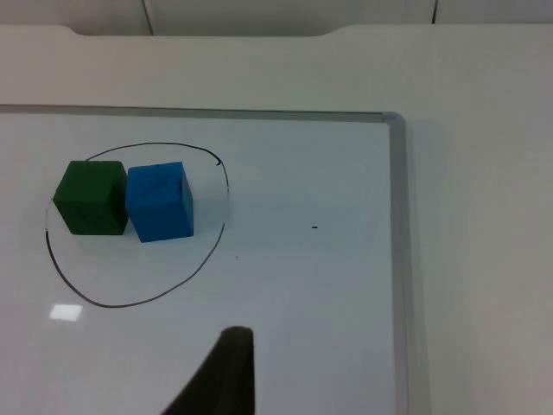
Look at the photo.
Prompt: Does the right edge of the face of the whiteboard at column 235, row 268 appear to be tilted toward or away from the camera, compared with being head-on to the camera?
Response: Toward

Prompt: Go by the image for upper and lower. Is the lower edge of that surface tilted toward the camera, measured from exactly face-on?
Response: Yes

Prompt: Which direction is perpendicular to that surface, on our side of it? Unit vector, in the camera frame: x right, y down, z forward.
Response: x=-0.07, y=-0.67, z=-0.74

